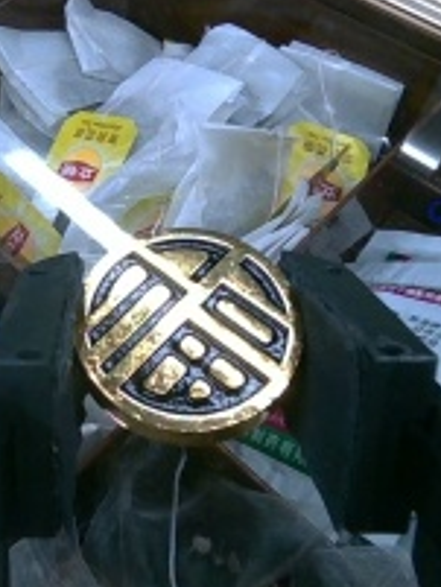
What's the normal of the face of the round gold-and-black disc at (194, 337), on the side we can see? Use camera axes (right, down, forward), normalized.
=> (0.03, -0.57, -0.82)
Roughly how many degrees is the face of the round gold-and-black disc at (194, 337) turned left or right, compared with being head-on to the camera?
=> 0°.
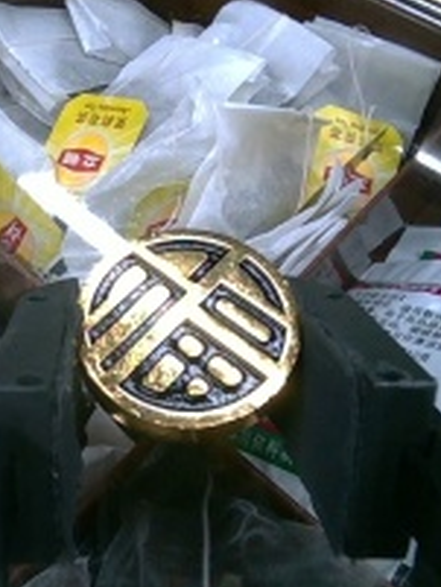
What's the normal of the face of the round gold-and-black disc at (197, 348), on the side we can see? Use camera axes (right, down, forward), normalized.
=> (0.03, -0.50, -0.86)
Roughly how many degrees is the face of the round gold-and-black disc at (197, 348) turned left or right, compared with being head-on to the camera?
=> 0°.
